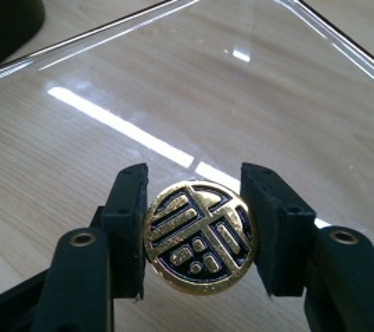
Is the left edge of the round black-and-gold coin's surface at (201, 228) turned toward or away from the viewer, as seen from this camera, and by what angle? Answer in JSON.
{"direction": "toward", "degrees": 5}
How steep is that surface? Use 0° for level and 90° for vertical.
2 degrees
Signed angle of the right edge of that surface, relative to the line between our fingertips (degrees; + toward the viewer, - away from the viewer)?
1
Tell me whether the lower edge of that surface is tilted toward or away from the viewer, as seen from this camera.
toward
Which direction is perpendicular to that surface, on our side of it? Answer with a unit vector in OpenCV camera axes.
[0.04, -0.46, -0.89]
